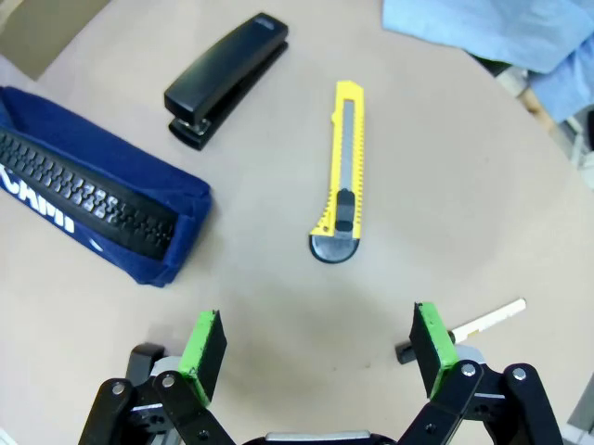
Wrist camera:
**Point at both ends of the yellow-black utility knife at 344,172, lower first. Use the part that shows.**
335,264 and 351,81

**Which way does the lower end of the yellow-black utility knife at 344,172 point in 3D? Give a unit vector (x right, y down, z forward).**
x=-0.12, y=0.98, z=-0.16

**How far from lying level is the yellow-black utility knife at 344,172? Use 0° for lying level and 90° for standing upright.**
1°

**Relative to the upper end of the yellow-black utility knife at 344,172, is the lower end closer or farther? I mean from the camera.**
closer

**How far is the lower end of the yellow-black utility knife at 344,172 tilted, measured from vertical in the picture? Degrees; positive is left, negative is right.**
5

